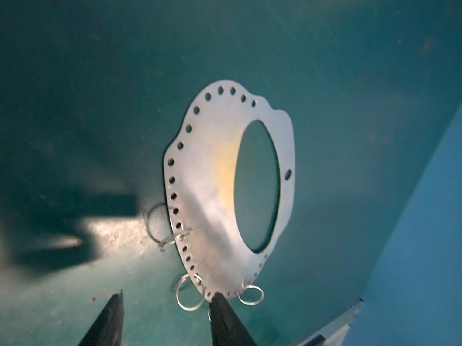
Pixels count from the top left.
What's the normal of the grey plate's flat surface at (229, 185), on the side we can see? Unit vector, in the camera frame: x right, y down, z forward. x=0.71, y=0.29, z=-0.64
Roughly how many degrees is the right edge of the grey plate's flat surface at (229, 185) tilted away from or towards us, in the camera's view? 48° away from us
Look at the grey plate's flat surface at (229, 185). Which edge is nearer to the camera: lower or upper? the upper edge
